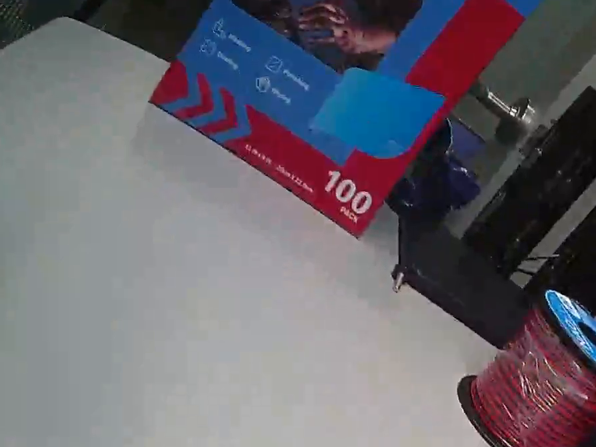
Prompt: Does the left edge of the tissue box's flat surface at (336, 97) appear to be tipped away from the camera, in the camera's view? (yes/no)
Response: yes

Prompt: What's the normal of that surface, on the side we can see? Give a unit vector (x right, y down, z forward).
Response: x=-0.22, y=0.28, z=-0.94

